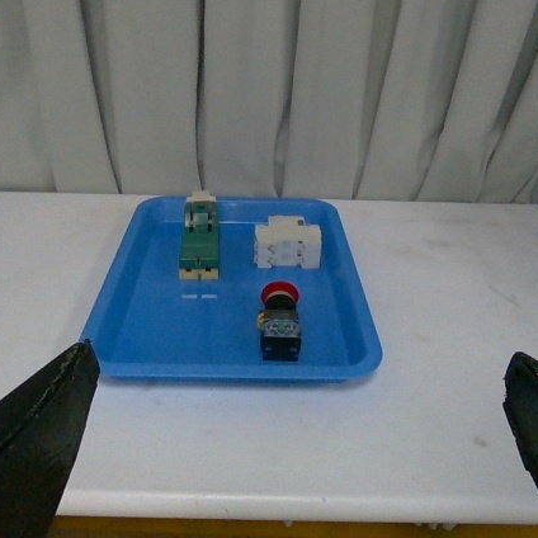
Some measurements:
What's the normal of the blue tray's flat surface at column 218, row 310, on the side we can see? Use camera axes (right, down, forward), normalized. (0.03, -0.82, -0.57)
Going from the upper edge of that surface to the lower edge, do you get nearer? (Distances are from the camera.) Yes
